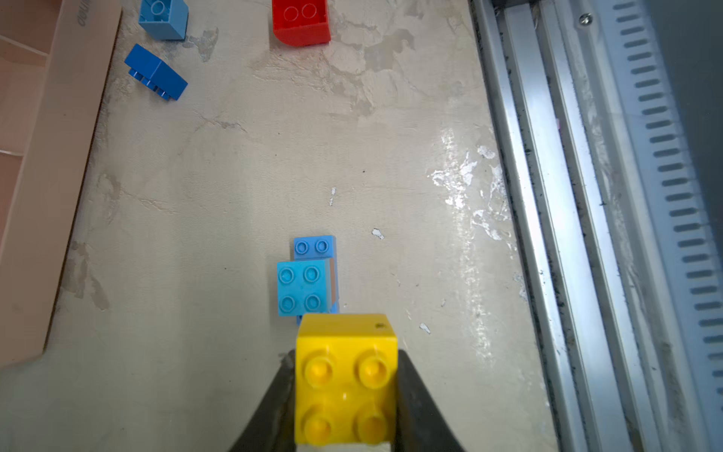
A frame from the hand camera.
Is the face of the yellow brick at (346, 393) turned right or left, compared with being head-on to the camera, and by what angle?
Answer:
right by 5°
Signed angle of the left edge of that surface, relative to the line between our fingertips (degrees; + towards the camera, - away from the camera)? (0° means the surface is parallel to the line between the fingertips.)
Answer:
5
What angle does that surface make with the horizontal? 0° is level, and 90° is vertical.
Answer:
10°
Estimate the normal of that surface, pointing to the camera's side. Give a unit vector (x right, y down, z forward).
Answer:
[0.13, 0.00, -0.99]
